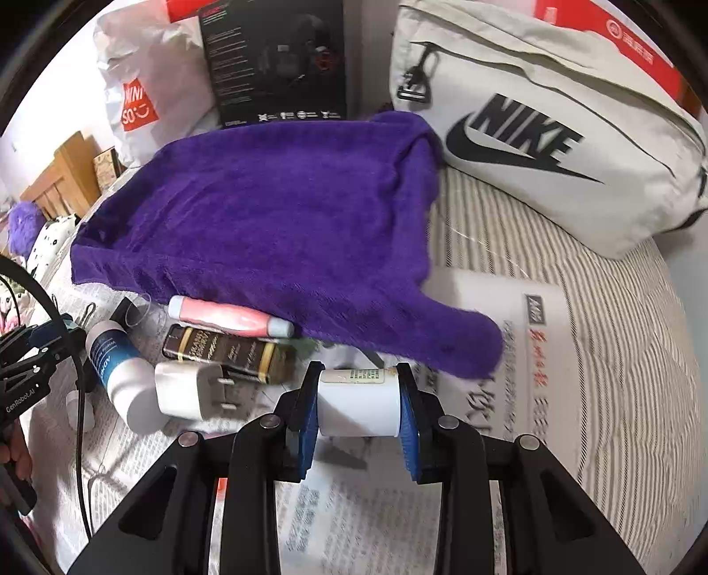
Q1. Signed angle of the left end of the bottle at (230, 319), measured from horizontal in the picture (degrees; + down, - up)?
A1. -11

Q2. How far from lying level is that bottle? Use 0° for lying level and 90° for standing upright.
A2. 1 deg.

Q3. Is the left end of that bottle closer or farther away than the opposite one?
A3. Farther away.

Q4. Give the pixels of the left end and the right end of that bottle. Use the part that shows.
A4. (168, 306) and (293, 331)

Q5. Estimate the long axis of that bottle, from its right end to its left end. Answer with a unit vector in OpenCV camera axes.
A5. (-0.98, -0.13, 0.13)

